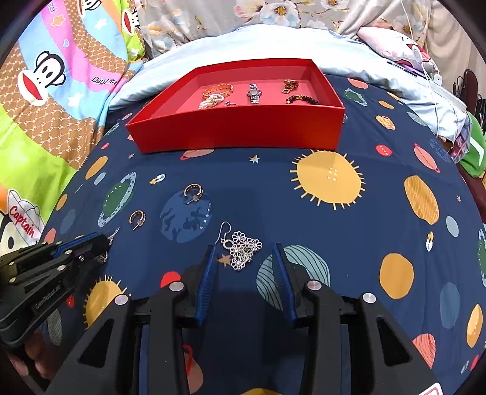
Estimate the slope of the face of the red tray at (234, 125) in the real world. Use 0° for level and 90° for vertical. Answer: 89°
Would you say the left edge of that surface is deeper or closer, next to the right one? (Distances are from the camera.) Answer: deeper
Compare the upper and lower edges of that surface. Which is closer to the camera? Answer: upper
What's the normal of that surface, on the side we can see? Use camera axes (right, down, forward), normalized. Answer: (-0.17, 0.82, -0.55)
